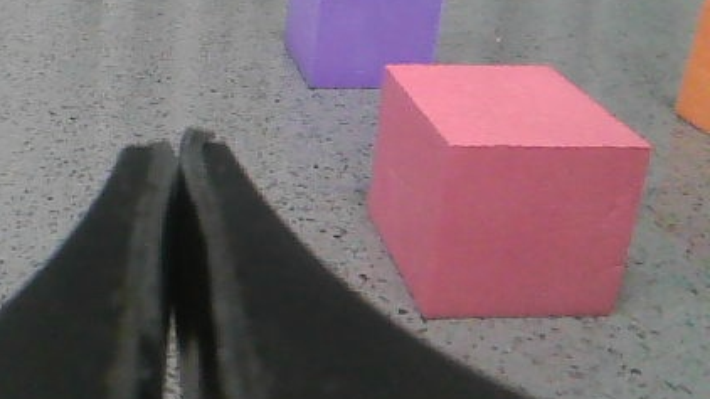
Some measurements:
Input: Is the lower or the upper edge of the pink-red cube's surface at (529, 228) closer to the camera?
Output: upper
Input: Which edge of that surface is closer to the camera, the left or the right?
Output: left
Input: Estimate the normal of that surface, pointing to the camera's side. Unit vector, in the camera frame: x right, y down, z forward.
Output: [0.23, 0.52, -0.82]
